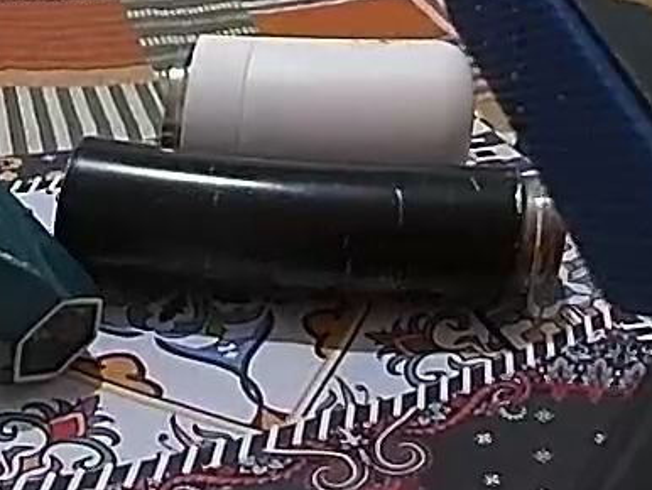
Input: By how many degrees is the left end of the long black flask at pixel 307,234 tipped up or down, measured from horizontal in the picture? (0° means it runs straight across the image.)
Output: 3° up
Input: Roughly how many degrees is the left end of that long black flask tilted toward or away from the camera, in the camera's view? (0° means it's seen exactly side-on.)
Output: 1° away
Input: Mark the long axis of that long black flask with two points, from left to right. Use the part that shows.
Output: 51,207 and 562,234
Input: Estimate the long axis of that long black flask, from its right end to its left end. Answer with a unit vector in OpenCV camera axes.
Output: x=-1.00, y=-0.09, z=0.01
